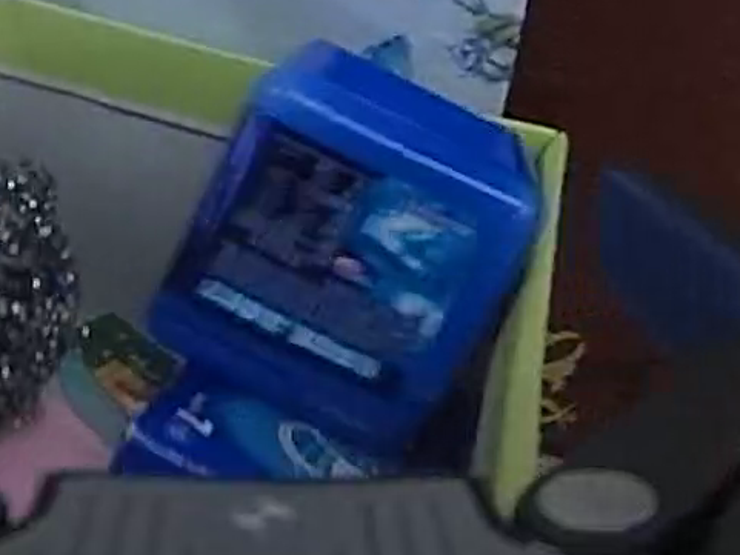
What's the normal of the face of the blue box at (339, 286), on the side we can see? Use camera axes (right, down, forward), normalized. [-0.08, 0.22, -0.97]
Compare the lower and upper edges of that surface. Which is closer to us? upper
